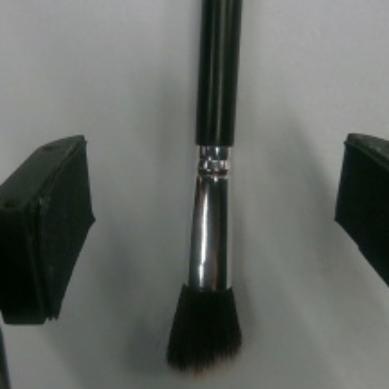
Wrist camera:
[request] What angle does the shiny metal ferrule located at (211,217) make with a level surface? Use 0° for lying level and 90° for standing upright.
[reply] 0 deg
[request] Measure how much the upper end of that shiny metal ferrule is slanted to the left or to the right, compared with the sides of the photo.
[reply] 1 deg to the right
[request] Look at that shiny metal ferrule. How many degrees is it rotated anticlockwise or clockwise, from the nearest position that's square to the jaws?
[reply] 0 deg
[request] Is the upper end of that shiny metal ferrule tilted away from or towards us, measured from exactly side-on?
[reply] towards us
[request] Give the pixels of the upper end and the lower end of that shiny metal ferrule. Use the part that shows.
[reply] (212,146) and (210,290)
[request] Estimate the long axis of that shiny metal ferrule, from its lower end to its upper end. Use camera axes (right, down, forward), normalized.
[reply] [0.01, -0.98, -0.22]
